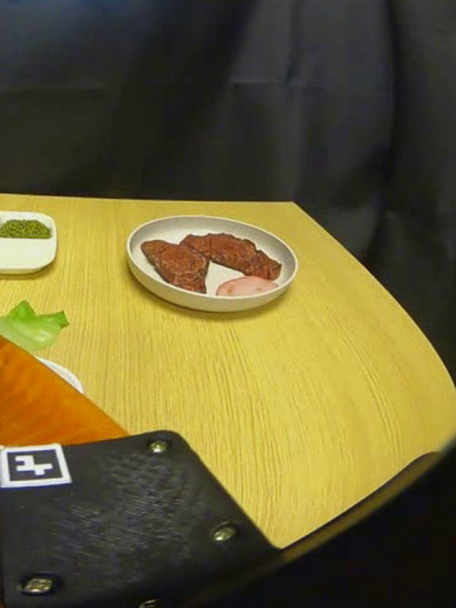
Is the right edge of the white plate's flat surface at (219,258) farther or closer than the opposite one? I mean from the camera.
farther
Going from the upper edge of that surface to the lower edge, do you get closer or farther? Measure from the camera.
closer
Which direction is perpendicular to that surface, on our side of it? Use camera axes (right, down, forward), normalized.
[0.20, -0.76, -0.62]
